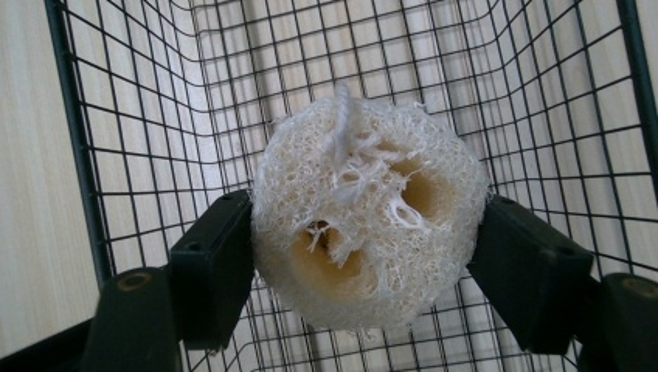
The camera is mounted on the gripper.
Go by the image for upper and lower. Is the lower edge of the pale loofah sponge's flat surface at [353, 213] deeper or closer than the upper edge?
deeper
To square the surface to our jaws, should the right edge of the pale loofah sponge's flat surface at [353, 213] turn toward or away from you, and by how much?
turn it toward me by 2 degrees
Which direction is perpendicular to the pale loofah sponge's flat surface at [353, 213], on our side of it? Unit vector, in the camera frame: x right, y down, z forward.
x=0.04, y=0.24, z=-0.97
